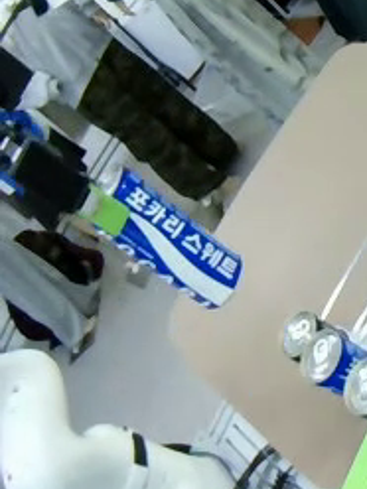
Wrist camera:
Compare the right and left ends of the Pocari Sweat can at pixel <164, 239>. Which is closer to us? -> Left
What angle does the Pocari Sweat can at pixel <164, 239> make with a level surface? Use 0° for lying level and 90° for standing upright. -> 87°
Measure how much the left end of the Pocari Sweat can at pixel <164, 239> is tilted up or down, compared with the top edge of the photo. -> 37° up
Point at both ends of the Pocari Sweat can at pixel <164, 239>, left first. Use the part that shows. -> <96, 185> and <234, 289>
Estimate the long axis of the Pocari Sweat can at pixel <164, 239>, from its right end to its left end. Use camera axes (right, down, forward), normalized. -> x=-0.75, y=-0.52, z=-0.41
